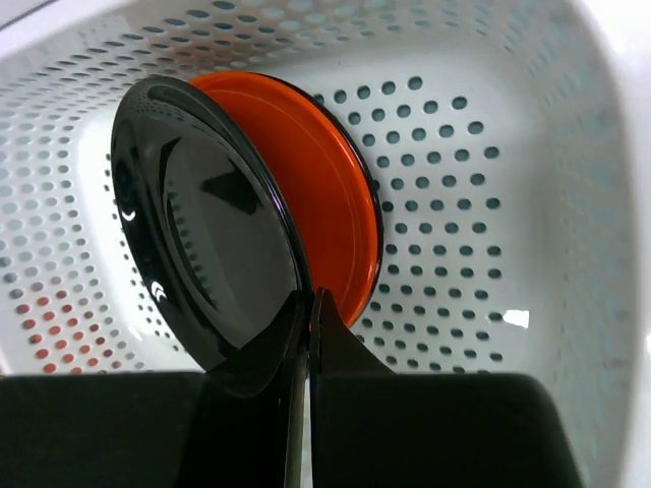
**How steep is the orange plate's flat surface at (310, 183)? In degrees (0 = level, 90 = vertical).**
3 deg.

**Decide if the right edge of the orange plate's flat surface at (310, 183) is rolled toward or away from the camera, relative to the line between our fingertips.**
Toward the camera.

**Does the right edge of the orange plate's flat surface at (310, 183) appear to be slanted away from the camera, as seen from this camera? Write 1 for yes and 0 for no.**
0

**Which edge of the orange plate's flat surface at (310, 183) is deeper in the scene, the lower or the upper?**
The lower edge.

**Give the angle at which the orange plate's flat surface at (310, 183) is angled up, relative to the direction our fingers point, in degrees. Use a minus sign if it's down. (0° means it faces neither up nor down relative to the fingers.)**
32

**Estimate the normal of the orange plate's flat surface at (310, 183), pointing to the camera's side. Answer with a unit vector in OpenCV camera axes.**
[-0.44, 0.28, -0.85]

